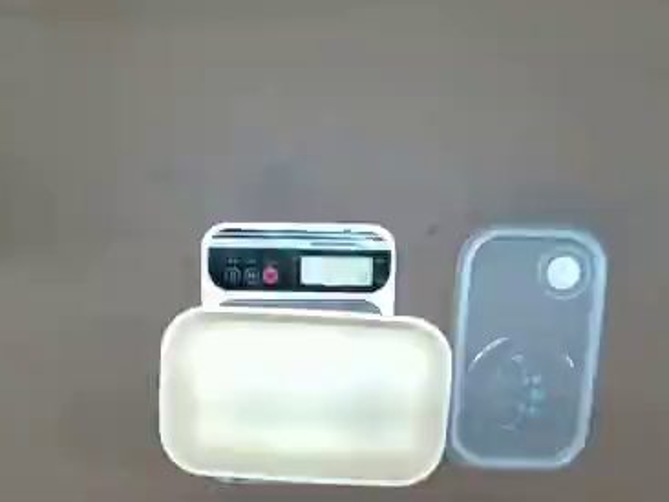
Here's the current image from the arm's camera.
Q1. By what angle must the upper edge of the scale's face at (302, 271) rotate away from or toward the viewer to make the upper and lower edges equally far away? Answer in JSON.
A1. {"turn": "toward", "degrees": 3}

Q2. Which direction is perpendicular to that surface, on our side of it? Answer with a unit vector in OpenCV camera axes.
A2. [0.03, -0.07, -1.00]

